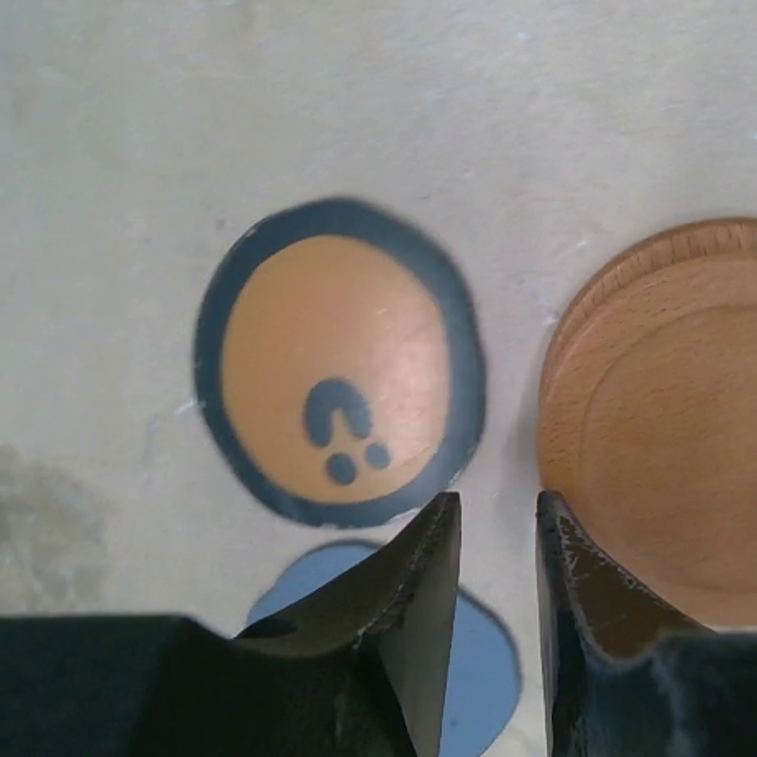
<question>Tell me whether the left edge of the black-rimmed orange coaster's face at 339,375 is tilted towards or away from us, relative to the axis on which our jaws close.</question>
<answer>away</answer>
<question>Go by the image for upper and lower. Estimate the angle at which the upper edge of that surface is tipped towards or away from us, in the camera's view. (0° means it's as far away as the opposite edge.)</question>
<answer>towards by 16°</answer>
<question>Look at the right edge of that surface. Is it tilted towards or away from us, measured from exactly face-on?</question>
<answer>towards</answer>
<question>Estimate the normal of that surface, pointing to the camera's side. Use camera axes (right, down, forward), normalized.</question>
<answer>(-0.38, 0.25, -0.89)</answer>
